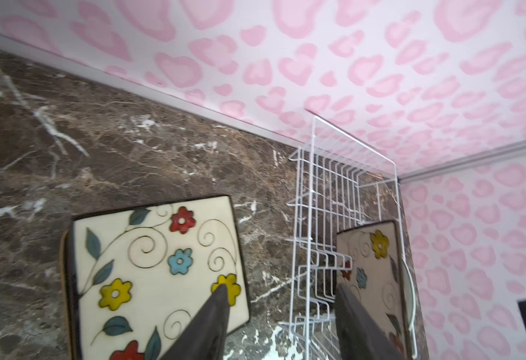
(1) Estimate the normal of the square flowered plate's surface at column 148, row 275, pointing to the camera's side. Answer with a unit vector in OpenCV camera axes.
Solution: x=0.49, y=-0.24, z=-0.84
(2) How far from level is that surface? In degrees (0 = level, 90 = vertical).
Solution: 1 degree
